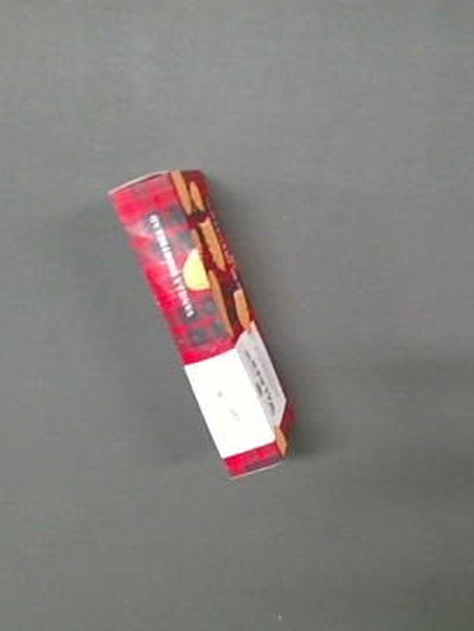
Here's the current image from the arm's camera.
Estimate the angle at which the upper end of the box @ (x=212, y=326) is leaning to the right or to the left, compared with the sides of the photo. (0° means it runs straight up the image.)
Left by 21°.
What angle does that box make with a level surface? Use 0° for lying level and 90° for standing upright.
2°.
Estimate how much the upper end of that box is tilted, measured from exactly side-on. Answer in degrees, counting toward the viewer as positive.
6
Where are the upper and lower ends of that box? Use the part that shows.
(x=153, y=173) and (x=266, y=467)
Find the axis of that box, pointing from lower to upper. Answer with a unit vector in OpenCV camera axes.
x=-0.34, y=-0.93, z=-0.10
